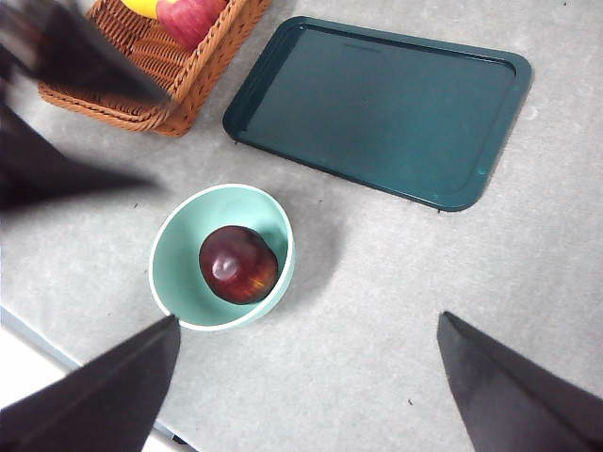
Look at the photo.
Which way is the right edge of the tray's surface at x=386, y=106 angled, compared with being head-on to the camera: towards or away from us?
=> Towards.
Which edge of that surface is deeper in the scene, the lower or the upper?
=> Upper.
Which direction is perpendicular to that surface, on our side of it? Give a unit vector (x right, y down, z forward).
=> x=-0.28, y=-0.38, z=-0.88
